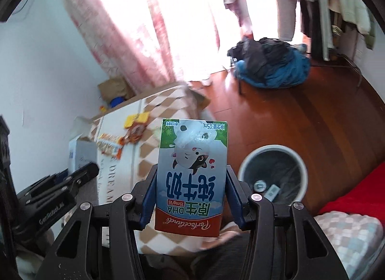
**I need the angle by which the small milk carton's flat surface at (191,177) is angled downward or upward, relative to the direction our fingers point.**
Up by 26 degrees.

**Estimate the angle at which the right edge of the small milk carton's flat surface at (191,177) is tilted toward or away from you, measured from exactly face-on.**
Toward by 4 degrees.

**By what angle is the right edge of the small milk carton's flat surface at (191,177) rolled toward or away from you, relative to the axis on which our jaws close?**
Toward by 5 degrees.

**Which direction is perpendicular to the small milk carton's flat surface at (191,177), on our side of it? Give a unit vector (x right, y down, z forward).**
(-0.07, -0.13, -0.99)

